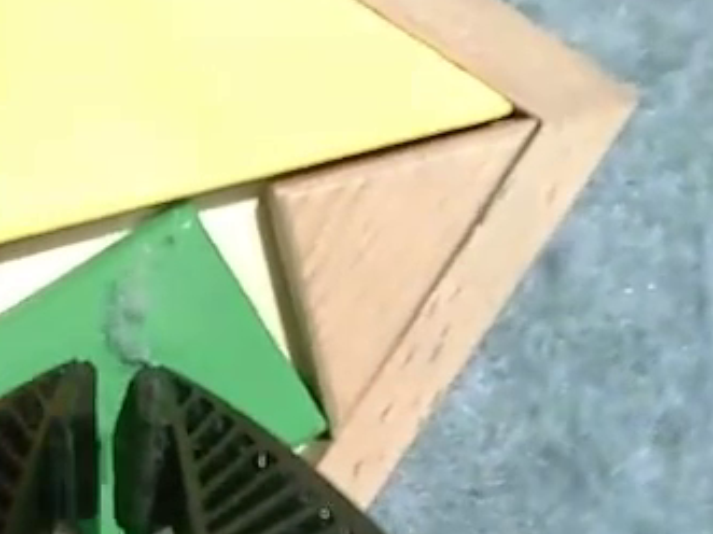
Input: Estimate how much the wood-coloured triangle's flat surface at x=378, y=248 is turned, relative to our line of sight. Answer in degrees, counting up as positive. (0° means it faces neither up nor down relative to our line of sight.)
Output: -13
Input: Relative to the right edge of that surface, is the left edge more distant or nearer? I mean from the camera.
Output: Nearer
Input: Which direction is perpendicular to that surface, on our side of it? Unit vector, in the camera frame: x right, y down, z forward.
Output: [0.29, 0.24, -0.93]
